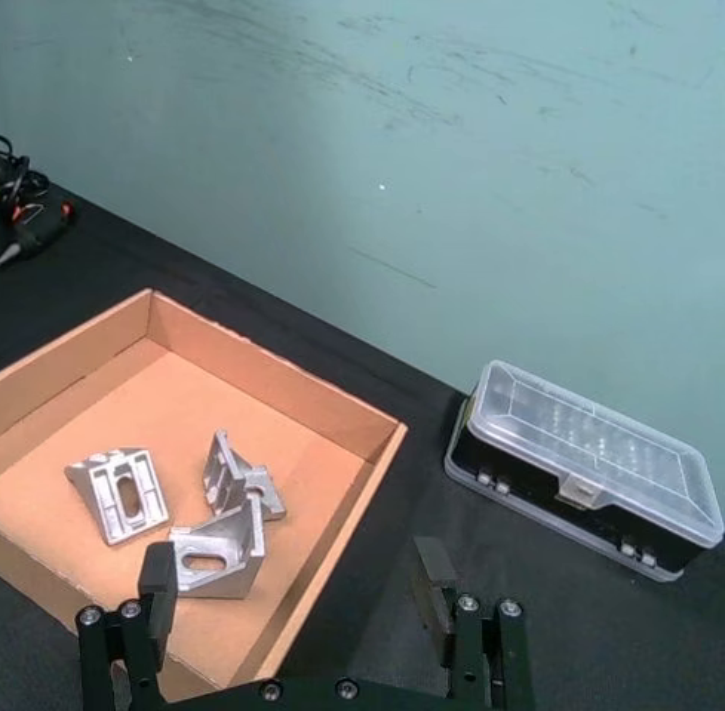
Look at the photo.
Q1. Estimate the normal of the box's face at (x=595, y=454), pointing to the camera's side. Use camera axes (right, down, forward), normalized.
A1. (0.35, -0.74, -0.57)

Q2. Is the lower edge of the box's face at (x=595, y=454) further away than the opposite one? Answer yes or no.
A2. No

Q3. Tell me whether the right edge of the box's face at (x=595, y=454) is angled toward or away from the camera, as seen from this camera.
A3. Away

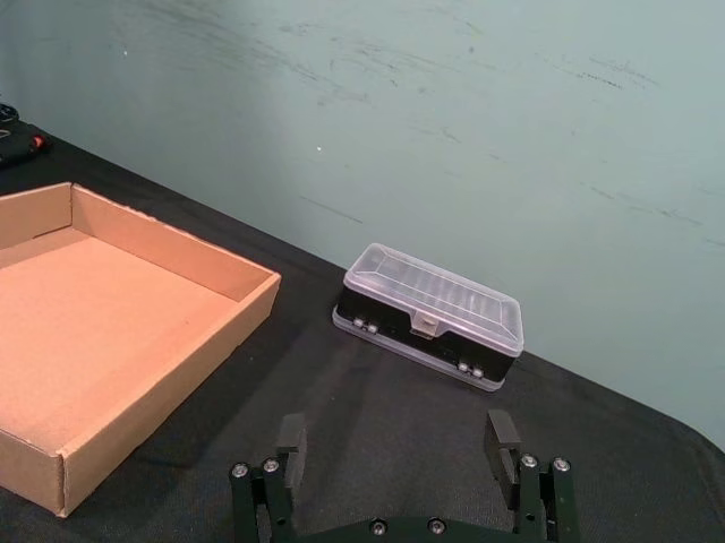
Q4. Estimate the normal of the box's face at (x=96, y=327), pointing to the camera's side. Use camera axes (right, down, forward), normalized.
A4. (0.31, -0.84, -0.44)

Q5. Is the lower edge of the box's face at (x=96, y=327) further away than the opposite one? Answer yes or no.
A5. No

